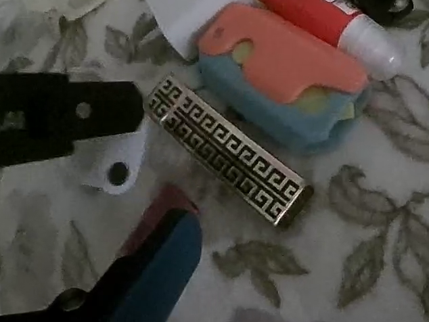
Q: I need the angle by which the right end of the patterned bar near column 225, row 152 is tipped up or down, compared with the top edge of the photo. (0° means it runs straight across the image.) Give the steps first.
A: Ends: right column 300, row 211; left column 153, row 88
Result: down by 40°
